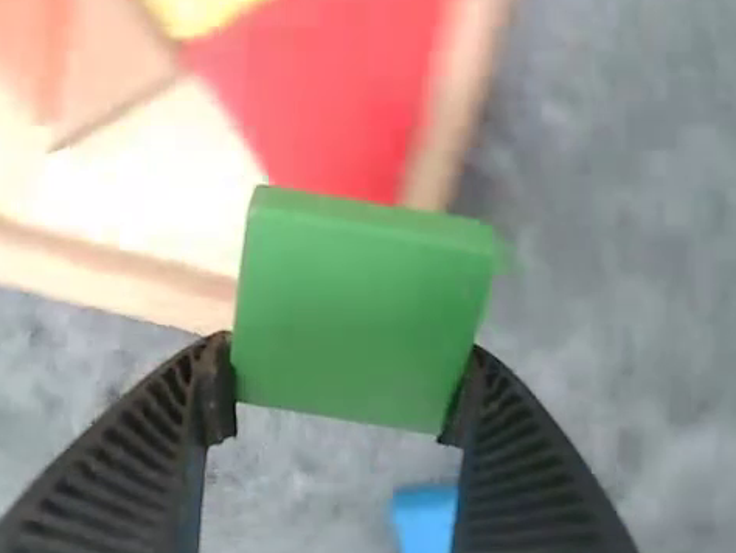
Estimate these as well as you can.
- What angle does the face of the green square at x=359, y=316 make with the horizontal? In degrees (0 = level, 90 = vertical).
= 8 deg
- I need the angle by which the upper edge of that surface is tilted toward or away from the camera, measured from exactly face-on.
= toward by 30 deg
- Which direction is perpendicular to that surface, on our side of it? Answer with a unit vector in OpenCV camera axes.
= [0.00, 0.45, -0.89]
